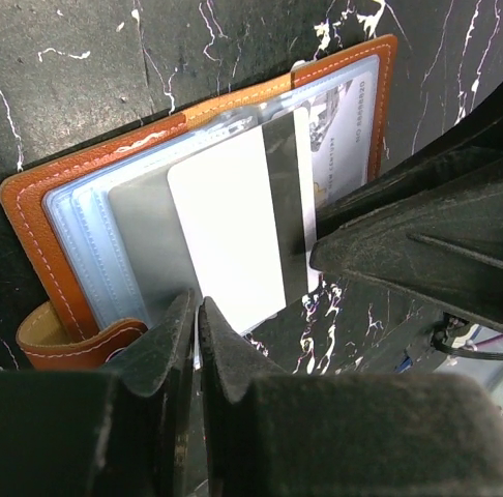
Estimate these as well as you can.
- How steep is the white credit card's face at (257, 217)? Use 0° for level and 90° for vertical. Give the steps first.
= Normal (right, down, forward): (0.60, 0.42, -0.68)
Up: (0.66, 0.41, -0.63)
Result: 5°
